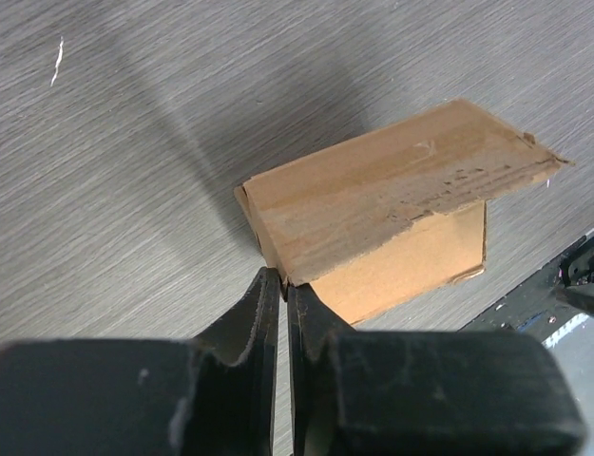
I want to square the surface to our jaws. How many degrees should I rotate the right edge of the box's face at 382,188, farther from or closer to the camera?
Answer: Turn it farther from the camera by 11°
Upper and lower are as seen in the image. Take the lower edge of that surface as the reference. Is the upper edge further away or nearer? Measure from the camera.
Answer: Further away
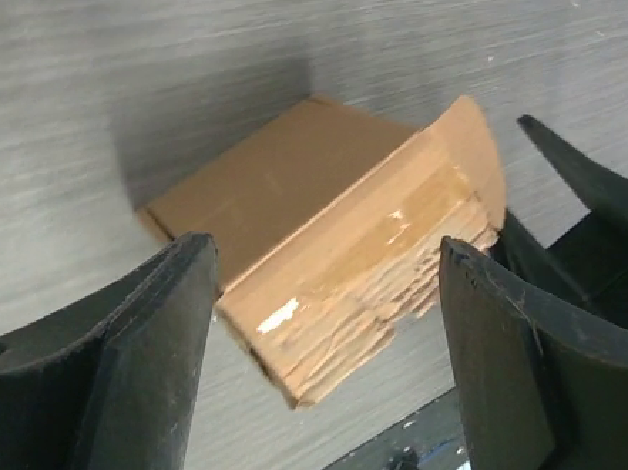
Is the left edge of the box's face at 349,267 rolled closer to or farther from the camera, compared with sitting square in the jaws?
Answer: Closer
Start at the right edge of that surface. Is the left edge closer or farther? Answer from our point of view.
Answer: Closer
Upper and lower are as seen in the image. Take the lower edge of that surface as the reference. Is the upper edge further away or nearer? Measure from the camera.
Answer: Nearer
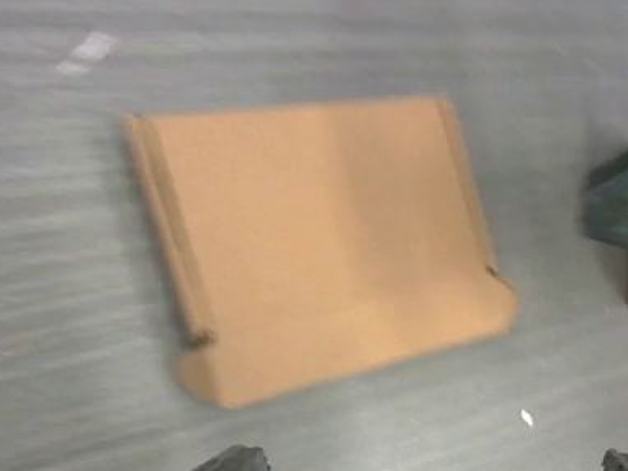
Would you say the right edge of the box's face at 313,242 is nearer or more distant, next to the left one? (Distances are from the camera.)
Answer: More distant
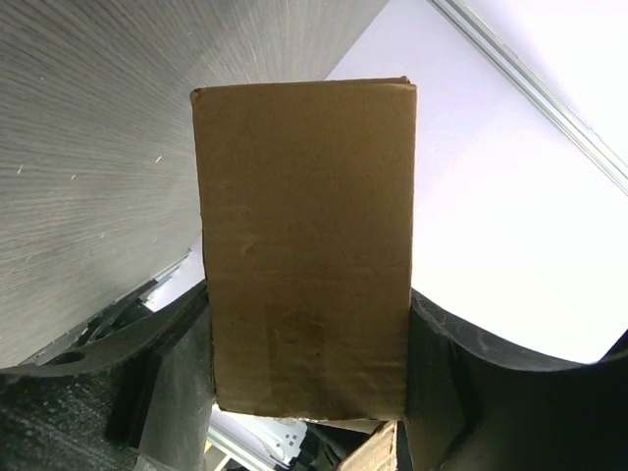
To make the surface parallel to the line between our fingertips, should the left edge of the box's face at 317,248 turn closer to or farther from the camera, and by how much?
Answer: Turn it closer to the camera by 4°
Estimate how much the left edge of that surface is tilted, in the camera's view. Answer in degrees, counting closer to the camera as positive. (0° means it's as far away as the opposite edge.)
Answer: -4
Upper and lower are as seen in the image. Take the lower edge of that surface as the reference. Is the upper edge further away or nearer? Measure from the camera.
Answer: Nearer
